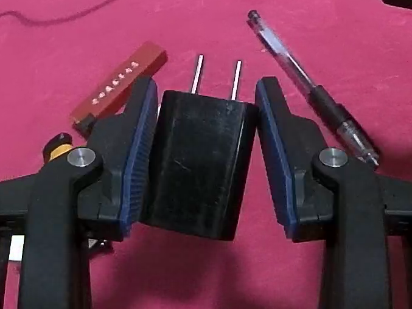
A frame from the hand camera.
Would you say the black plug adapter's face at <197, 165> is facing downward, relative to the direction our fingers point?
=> Nope
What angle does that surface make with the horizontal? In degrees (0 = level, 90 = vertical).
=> 22°
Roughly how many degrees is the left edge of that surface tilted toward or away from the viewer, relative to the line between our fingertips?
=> Away by 5°
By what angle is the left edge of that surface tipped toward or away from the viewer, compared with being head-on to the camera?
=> Away by 5°
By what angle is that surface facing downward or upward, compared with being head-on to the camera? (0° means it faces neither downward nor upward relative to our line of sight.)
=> Up by 3°
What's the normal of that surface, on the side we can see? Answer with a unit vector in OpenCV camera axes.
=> [-0.06, -0.07, -1.00]
